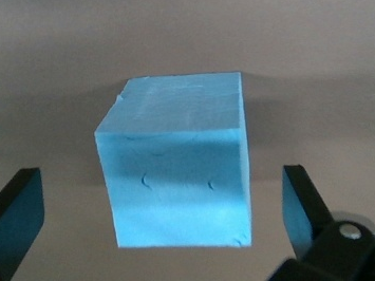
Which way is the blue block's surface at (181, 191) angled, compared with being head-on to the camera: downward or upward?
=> down
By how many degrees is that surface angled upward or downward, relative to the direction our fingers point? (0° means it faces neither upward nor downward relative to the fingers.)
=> down by 8°
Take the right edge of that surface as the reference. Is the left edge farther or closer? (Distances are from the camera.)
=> farther
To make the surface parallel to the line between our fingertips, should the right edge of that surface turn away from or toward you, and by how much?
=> turn it away from me by 7°
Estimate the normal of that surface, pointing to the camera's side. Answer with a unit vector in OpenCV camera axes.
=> [-0.12, 0.50, -0.86]
